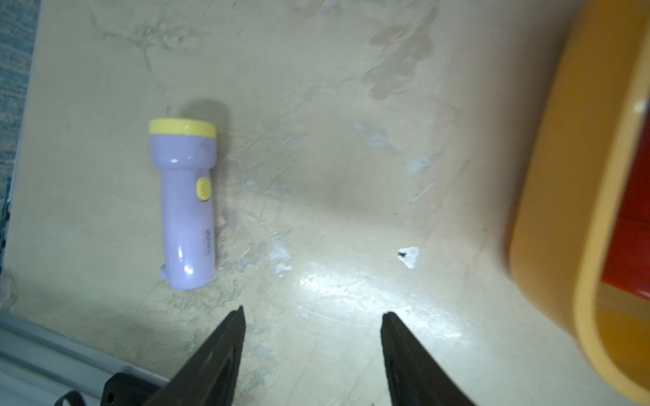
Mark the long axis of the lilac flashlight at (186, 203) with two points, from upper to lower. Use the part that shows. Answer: (181, 118) and (190, 289)
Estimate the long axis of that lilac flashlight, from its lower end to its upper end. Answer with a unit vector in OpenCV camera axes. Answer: (0.03, -0.99, -0.17)
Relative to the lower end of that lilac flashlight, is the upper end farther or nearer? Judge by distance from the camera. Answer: nearer
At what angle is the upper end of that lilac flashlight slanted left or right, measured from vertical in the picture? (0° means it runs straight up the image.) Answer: left by 3 deg
